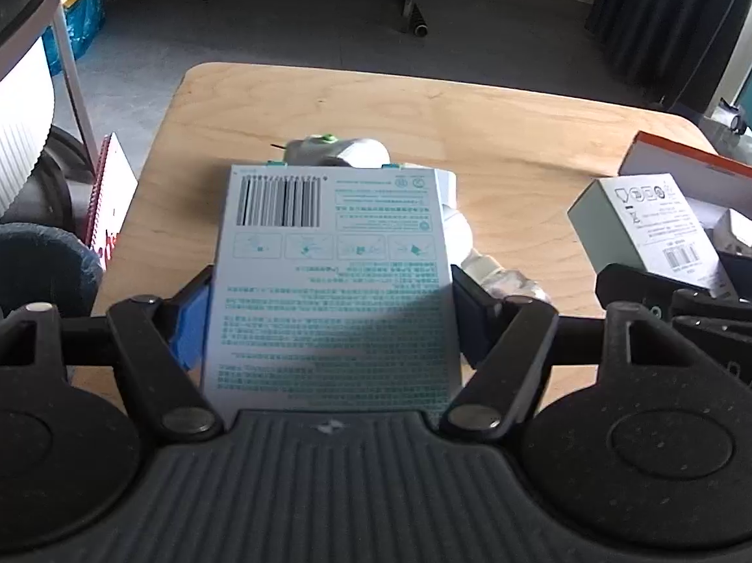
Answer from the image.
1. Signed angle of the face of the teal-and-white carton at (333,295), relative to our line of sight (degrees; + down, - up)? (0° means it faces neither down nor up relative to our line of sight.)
-22
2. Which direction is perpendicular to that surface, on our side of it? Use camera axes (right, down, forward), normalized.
(0.11, -0.40, -0.91)
